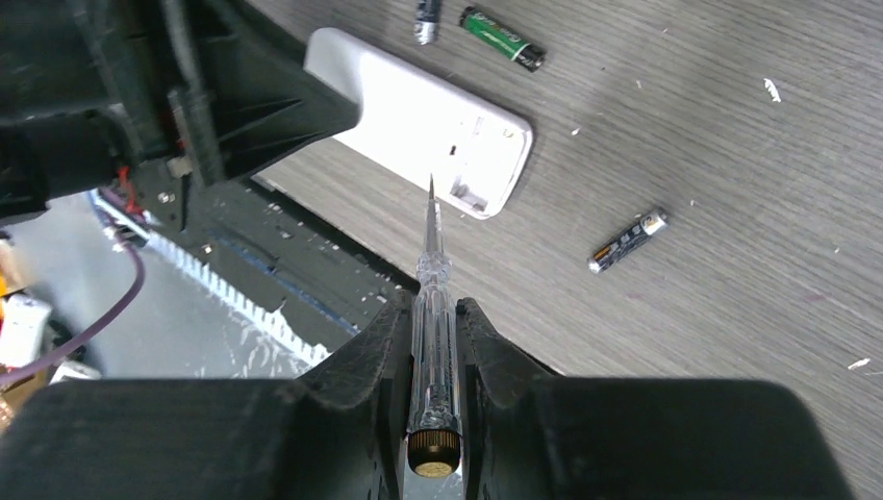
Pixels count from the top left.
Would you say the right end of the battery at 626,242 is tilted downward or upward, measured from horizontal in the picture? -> Up
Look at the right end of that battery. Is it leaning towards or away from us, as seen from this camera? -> Towards
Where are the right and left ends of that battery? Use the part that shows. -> 666,213 and 589,269
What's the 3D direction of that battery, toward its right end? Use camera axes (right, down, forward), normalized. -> x=0.57, y=-0.58, z=-0.59
